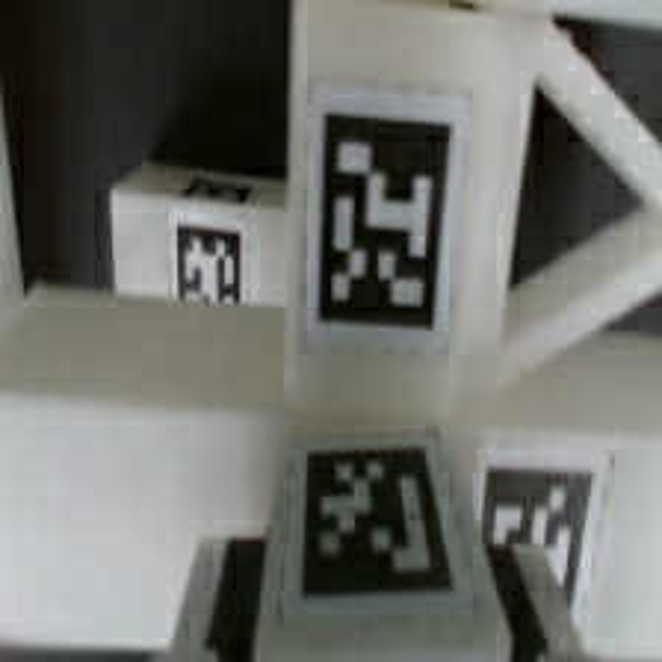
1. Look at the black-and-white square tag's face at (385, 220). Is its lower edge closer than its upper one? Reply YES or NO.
NO
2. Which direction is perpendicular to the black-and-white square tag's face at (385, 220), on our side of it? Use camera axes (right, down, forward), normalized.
[-0.01, 0.40, -0.92]
